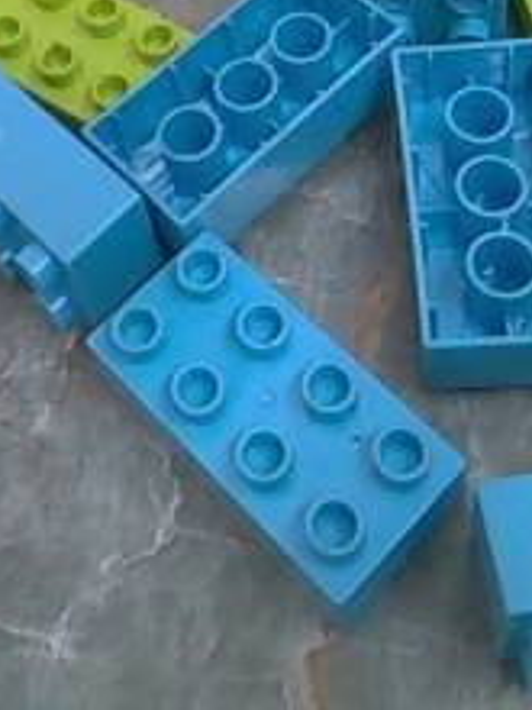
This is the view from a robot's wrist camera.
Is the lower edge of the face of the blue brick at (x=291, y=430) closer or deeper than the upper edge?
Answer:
Closer.
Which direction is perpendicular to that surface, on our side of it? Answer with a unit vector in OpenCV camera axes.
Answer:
x=-0.11, y=-0.38, z=-0.92
